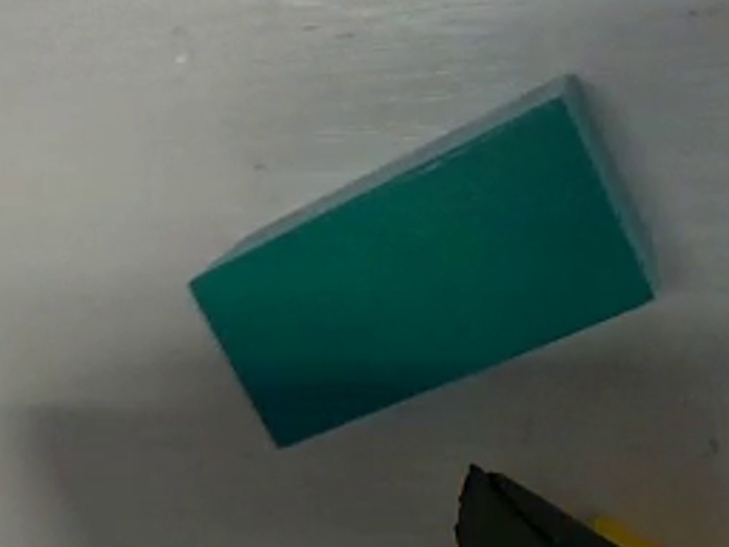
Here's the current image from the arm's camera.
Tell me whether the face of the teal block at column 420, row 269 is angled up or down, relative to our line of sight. Down
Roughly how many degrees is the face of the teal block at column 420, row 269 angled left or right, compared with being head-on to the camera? Left by 9 deg
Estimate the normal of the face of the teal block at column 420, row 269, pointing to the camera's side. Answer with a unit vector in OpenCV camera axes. [-0.20, 0.27, -0.94]
